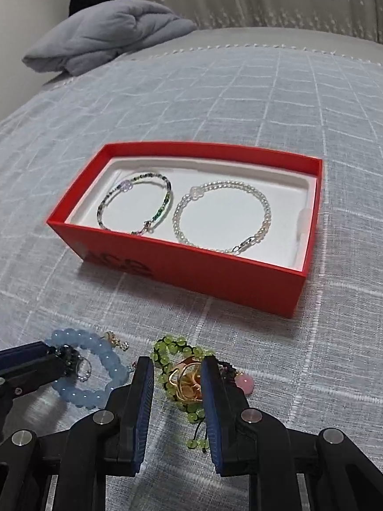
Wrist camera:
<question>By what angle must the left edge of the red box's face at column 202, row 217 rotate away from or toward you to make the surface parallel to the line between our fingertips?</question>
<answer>turn it toward me by 14°</answer>
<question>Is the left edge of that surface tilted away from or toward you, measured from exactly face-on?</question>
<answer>away</answer>
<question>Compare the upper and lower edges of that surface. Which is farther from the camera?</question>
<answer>upper</answer>
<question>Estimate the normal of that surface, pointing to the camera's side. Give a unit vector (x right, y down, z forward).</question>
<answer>[-0.20, -0.54, -0.82]</answer>
